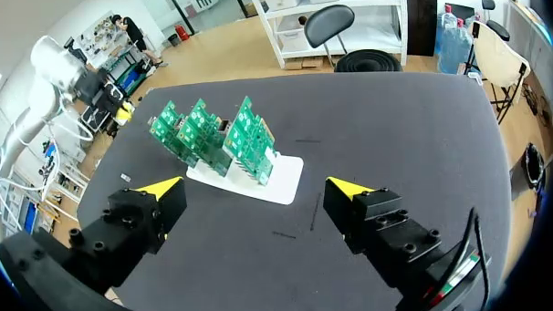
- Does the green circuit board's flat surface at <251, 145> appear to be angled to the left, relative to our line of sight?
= no
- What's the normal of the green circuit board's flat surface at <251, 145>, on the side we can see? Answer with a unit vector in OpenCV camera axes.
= x=0.92, y=0.13, z=-0.38
